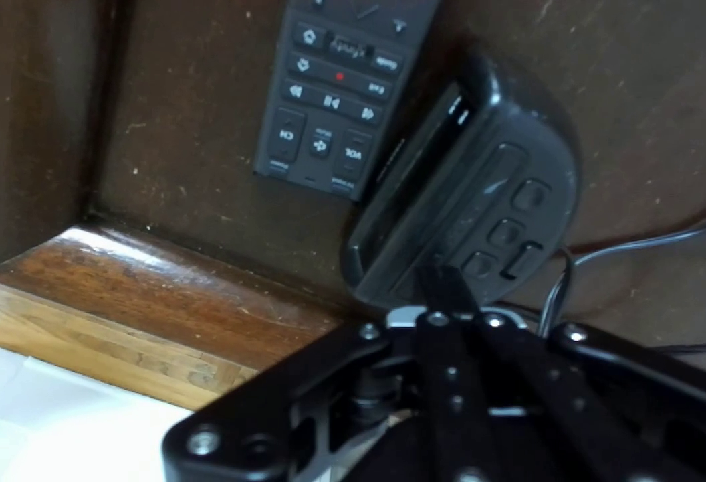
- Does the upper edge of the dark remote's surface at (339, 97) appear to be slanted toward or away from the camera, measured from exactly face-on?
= toward
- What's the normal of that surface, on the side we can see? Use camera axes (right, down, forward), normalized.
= x=-0.05, y=0.61, z=-0.79
